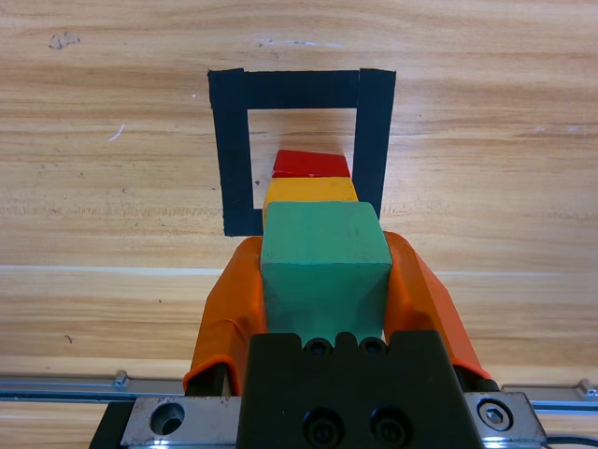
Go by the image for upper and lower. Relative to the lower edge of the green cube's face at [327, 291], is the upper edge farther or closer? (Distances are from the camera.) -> Closer
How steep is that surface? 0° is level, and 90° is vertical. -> 4°
